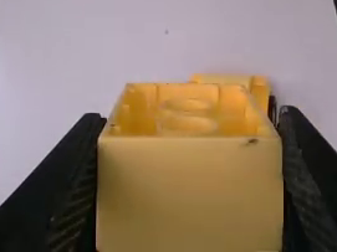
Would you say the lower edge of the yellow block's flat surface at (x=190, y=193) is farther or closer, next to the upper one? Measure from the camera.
Farther.
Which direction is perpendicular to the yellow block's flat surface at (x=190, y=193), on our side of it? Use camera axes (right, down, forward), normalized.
(-0.02, 0.30, -0.95)
